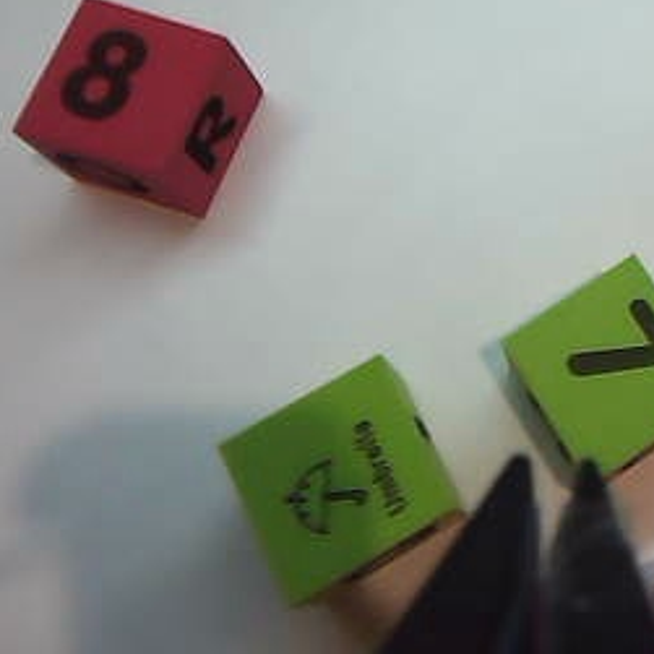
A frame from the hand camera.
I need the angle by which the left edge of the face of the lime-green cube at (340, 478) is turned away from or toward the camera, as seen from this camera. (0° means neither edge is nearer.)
10 deg away.
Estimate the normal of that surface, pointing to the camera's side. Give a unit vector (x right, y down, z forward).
(-0.19, -0.18, -0.97)
